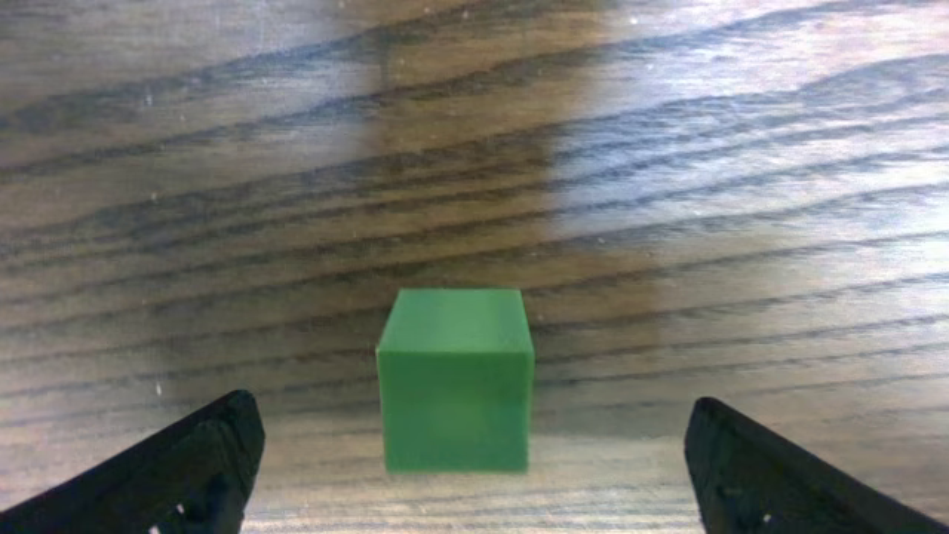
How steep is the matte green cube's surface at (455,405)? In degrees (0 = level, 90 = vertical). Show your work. Normal (right, down, forward): x=0.00, y=0.27, z=-0.96
Up: x=0.01, y=0.32, z=-0.95
Result: 3 degrees
